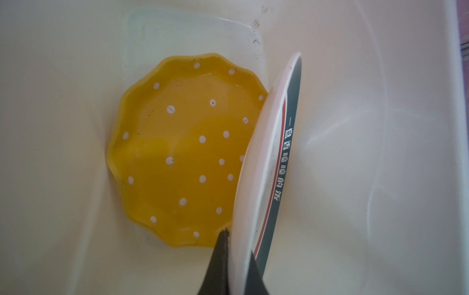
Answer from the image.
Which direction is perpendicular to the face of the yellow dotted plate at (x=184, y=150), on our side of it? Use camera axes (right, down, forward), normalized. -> [0.34, -0.05, -0.94]
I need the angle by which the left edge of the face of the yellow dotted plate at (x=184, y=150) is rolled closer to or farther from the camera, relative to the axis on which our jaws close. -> 20 degrees closer
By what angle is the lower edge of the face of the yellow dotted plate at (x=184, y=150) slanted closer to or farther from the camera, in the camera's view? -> 2 degrees closer
